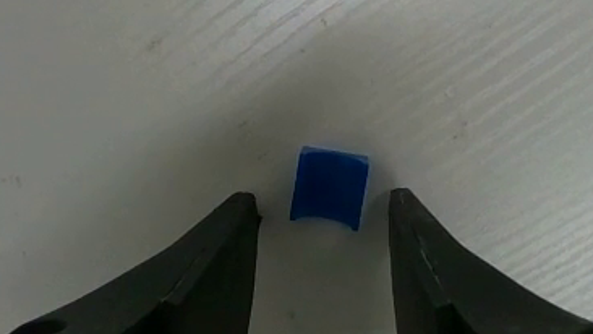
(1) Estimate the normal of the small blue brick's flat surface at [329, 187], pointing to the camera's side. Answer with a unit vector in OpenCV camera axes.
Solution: [-0.09, 0.20, -0.98]
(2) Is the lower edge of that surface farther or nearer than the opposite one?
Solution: Farther.
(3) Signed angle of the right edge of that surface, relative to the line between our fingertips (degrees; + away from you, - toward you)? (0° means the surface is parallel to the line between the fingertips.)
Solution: -1
